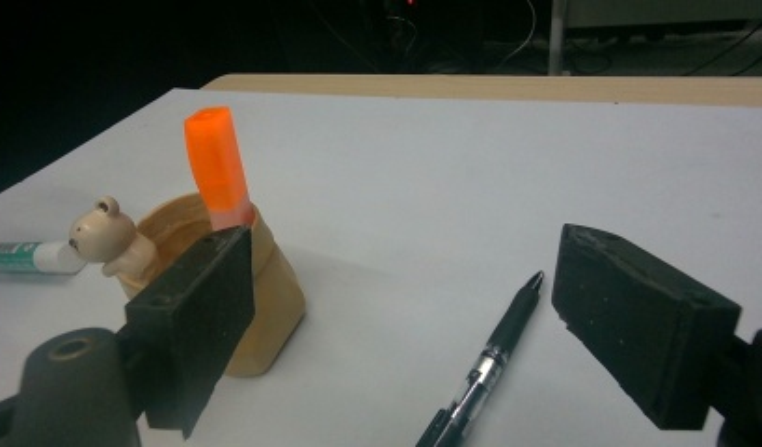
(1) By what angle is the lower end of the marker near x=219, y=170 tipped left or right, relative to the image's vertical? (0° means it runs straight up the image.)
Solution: 15 degrees right
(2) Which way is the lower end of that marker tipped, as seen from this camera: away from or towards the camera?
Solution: away from the camera
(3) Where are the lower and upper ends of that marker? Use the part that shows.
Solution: x=234, y=228 and x=203, y=109
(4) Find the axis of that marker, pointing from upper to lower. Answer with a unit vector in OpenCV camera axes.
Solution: [0.08, 0.89, 0.45]
